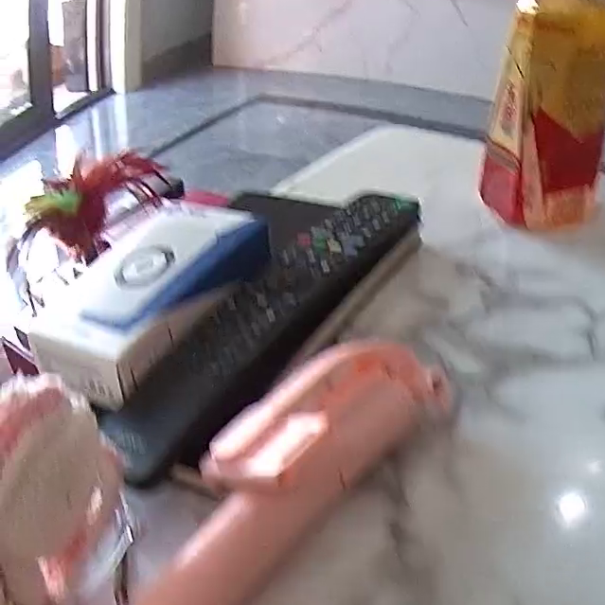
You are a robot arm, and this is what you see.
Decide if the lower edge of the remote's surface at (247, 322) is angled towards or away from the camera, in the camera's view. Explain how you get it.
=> Normal (right, down, forward): x=-0.12, y=-0.83, z=-0.55
Result: towards the camera
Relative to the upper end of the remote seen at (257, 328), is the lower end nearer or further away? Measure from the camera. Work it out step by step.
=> Ends: lower (130, 485); upper (406, 189)
Axis, upper to lower (right, down, forward): x=-0.54, y=0.52, z=-0.66
Result: nearer
